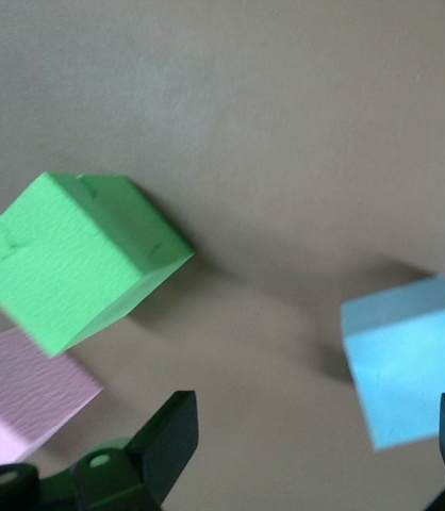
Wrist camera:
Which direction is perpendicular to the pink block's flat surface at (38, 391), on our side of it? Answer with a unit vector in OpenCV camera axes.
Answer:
x=0.67, y=-0.66, z=-0.34
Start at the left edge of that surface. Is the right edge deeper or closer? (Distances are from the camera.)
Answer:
deeper
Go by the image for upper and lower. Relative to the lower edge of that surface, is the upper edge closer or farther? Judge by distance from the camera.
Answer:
farther
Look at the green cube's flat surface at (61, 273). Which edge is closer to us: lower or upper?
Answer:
the upper edge
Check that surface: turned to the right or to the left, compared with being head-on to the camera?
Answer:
to the left
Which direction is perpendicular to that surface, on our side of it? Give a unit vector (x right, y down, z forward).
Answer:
x=-0.28, y=0.17, z=-0.94
